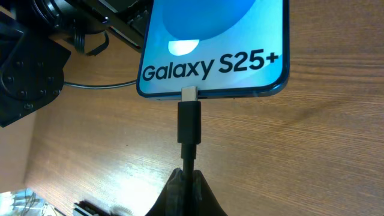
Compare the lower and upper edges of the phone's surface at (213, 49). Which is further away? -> Upper
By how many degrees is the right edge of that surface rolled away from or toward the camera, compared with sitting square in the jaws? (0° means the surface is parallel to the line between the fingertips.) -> Toward by 26 deg
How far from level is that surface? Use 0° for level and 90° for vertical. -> 7 deg
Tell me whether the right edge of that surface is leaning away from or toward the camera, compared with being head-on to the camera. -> Toward
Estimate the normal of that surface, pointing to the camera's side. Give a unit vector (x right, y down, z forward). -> x=-0.43, y=-0.22, z=-0.87
